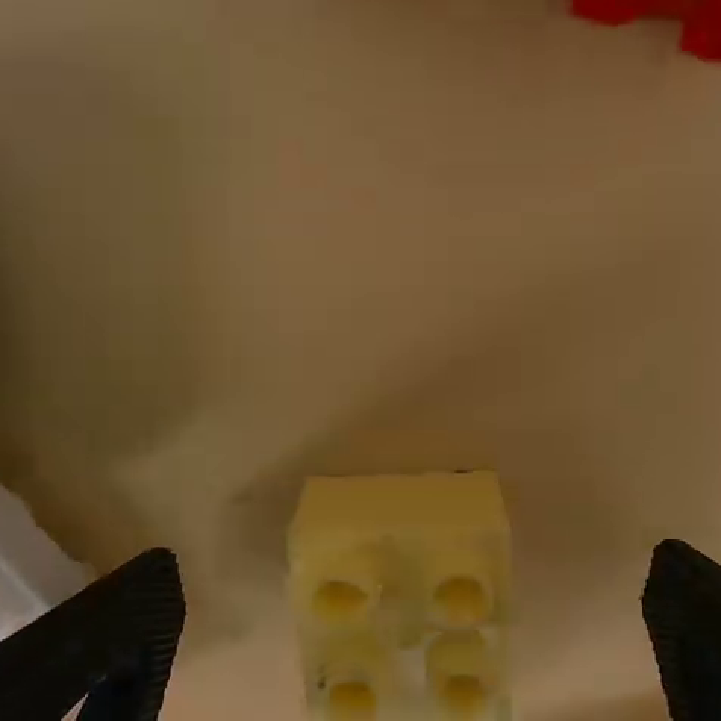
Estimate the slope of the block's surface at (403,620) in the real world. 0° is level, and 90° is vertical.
5°.
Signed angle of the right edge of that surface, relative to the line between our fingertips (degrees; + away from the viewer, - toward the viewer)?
-2
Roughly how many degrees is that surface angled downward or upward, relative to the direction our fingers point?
Upward by 17°.
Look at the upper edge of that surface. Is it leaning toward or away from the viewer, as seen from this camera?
Toward the viewer.
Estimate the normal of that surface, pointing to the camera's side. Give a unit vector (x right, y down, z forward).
[-0.12, 0.16, -0.98]
